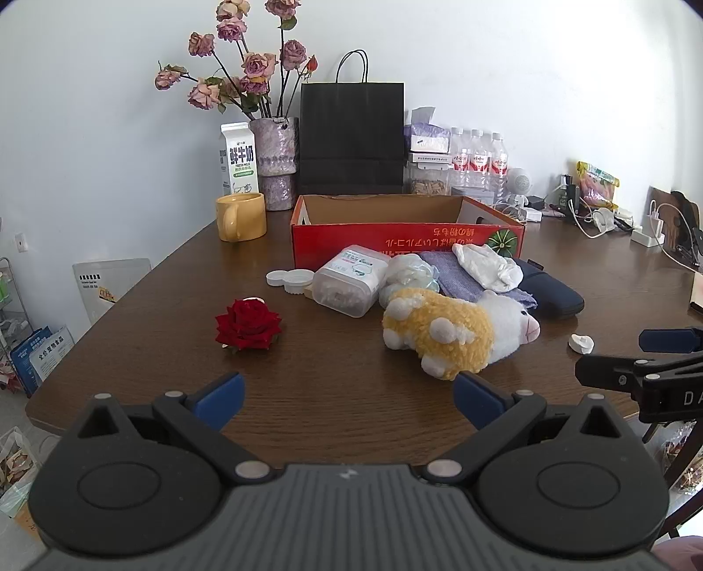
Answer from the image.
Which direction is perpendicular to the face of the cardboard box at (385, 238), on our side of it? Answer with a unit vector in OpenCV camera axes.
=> x=0.09, y=0.46, z=-0.88
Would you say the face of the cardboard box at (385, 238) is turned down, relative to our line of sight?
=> yes
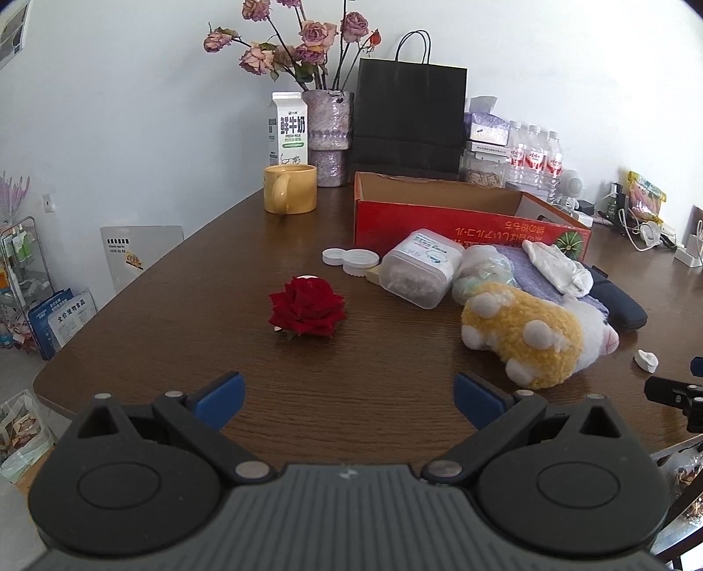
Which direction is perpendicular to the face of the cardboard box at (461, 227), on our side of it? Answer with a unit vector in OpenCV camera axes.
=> x=-0.02, y=0.51, z=-0.86
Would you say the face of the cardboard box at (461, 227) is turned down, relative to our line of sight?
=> yes
